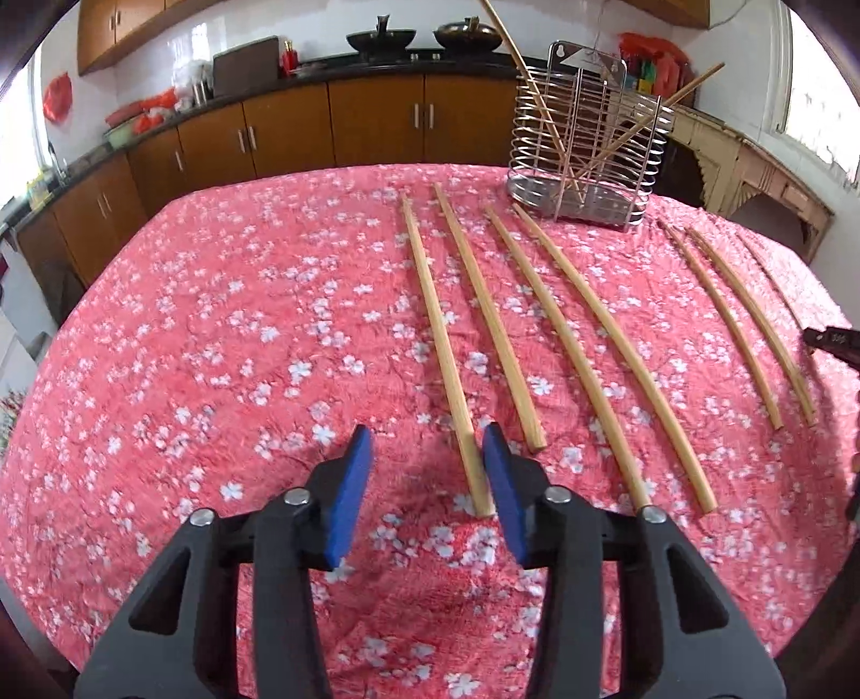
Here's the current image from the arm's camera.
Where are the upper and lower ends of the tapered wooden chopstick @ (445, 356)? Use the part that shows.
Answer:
(404, 196) and (485, 517)
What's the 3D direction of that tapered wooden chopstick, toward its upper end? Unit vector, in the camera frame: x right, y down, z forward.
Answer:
[-0.16, -0.75, 0.64]
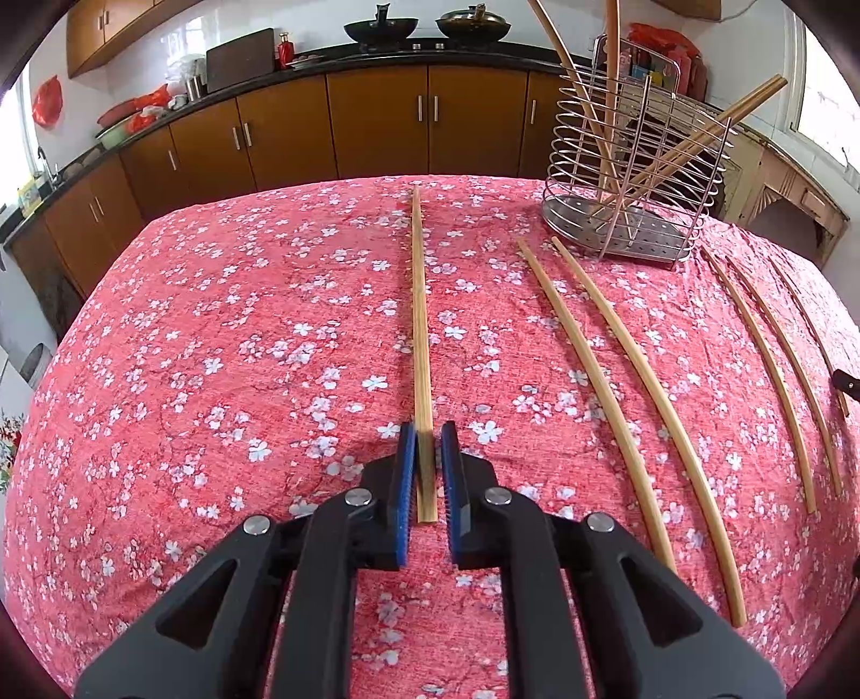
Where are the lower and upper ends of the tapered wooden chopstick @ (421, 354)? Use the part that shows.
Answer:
(428, 522) and (415, 185)
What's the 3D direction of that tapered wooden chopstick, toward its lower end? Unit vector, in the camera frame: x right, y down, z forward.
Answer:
[0.05, 0.77, -0.64]
